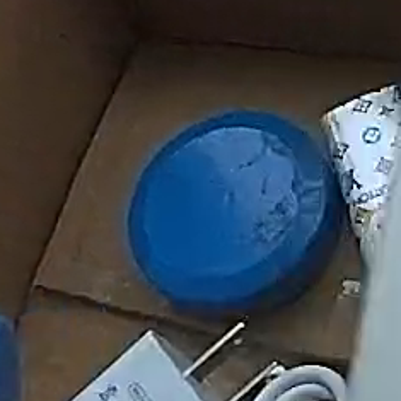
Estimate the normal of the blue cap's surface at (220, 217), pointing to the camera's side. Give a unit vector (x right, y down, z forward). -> x=-0.39, y=-0.43, z=-0.82
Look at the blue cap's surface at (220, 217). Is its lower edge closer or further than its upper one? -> Closer
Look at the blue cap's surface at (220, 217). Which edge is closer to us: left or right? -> The right edge
